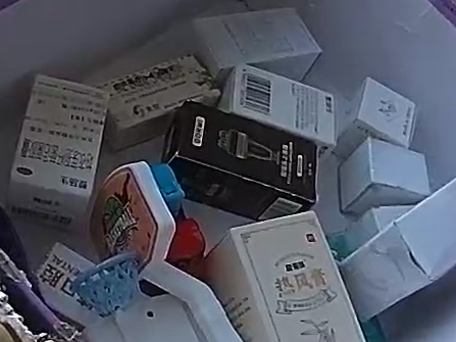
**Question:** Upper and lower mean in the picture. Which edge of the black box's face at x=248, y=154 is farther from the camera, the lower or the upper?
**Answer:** upper

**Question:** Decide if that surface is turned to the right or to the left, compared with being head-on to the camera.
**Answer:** right

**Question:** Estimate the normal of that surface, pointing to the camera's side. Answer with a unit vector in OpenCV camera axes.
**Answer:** [0.38, -0.47, -0.80]

